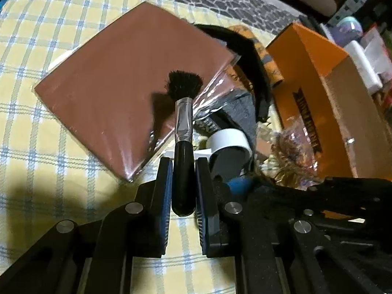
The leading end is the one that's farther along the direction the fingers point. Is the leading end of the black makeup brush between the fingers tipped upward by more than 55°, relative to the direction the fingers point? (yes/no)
No.
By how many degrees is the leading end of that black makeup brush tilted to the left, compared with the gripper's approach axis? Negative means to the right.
-1
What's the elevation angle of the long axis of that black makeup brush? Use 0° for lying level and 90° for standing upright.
11°.
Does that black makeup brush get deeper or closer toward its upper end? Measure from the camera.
Deeper.
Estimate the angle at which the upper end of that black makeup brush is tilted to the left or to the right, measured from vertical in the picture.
1° to the right.
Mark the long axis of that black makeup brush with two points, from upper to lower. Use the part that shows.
(184, 70) and (182, 216)
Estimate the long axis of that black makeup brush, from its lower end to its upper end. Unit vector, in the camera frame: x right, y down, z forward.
(-0.02, -0.84, 0.54)
